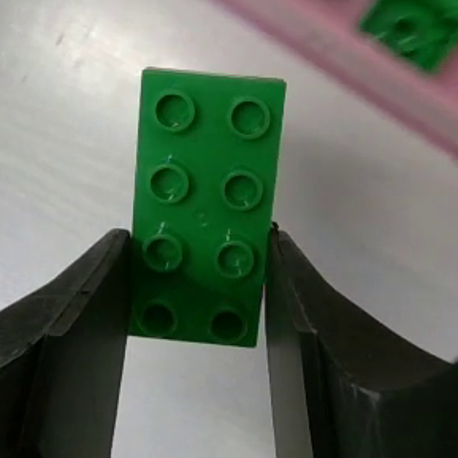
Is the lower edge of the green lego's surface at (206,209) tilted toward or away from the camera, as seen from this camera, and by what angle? away by 9 degrees
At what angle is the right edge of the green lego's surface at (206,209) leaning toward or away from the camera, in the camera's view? toward by 4 degrees
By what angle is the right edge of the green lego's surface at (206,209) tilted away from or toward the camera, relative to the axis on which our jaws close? toward by 2 degrees
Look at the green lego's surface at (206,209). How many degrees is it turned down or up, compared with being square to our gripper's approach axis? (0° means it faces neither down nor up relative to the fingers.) up by 45 degrees
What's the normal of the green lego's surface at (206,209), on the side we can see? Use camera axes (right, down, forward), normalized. [-0.04, 0.19, -0.98]
